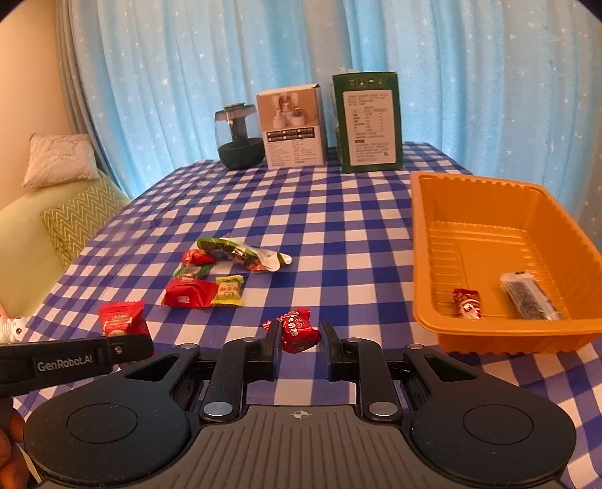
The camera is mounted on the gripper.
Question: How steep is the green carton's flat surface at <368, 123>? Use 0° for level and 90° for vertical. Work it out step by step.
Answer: Normal (right, down, forward): x=-0.04, y=0.53, z=-0.85
Up: x=-0.13, y=-0.82, z=-0.55
Result: 88 degrees.

